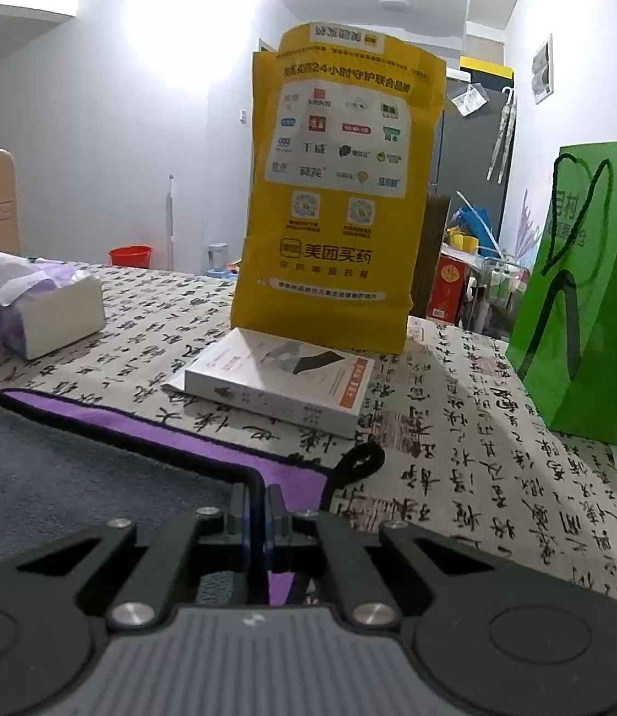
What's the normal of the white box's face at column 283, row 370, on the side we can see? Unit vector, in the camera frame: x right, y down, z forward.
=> (0.13, -0.89, -0.44)
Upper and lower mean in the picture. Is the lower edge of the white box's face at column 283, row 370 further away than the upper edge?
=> No.
